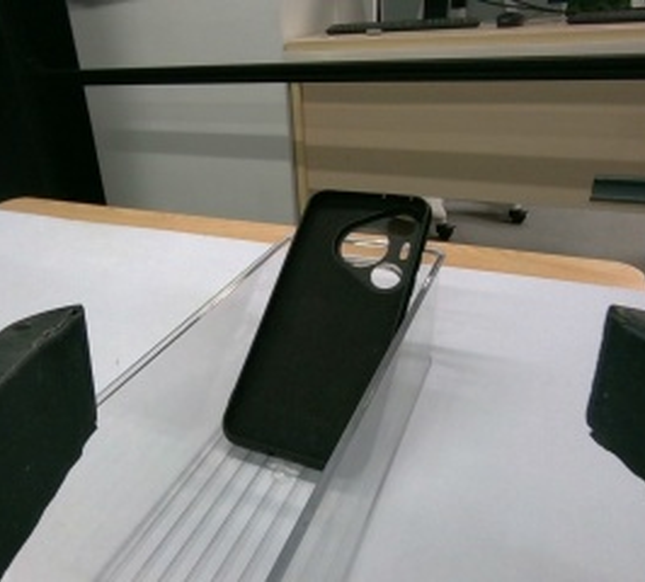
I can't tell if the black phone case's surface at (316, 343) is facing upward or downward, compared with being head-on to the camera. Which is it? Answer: Upward
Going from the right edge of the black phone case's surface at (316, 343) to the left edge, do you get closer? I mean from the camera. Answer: Nope
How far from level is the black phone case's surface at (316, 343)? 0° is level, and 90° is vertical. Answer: 32°
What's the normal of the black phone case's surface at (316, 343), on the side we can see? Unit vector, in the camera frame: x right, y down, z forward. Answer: (-0.20, -0.53, -0.83)
